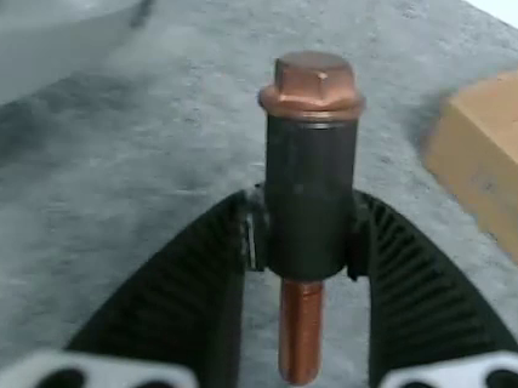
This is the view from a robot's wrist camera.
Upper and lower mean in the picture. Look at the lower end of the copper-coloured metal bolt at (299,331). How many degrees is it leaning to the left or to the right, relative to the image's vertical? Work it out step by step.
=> Ends: lower (297,385); upper (301,281)
Result: 2° to the left
